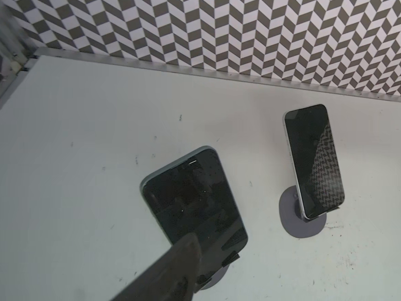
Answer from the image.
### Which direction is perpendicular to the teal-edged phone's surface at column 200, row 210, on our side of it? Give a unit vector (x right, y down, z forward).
x=0.35, y=0.35, z=-0.87

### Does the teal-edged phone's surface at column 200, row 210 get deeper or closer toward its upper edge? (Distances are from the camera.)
closer

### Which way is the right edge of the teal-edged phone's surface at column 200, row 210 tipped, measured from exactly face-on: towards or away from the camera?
away

